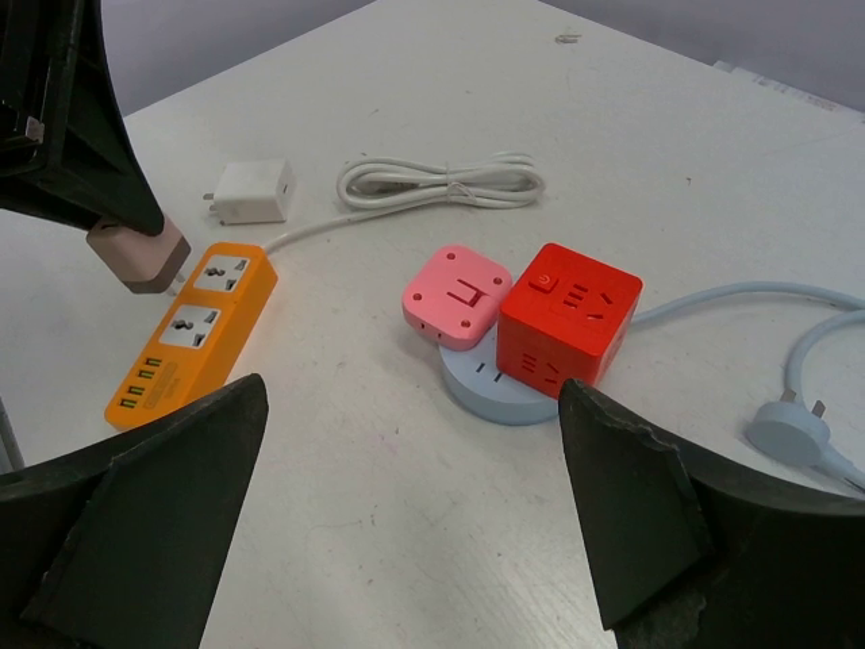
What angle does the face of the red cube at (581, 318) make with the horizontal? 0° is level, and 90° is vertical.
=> 2 deg.
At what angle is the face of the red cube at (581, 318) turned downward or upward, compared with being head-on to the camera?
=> Up by 36 deg.
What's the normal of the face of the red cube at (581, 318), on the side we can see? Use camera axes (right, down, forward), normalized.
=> x=-0.08, y=-0.57, z=-0.82
